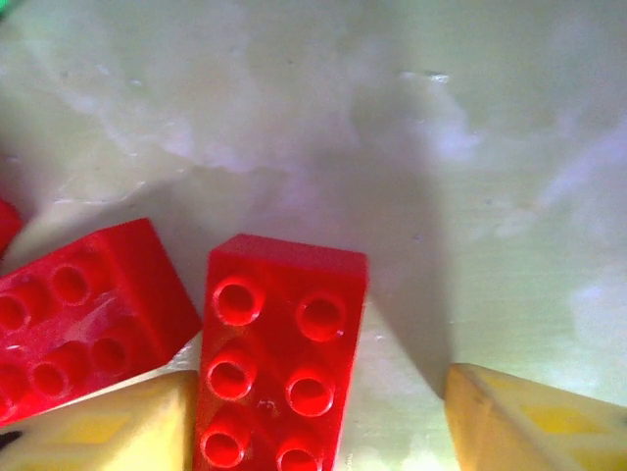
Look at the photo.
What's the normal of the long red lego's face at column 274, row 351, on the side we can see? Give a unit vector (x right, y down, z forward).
[-0.10, 0.18, -0.98]
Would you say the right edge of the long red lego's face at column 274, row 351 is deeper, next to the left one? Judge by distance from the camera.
nope
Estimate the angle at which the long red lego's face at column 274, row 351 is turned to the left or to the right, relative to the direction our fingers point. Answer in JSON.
{"direction": "left", "degrees": 5}
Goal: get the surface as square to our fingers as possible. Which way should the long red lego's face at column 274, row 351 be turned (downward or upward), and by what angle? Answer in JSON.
{"turn": "down", "degrees": 14}
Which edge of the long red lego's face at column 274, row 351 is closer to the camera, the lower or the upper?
the upper edge
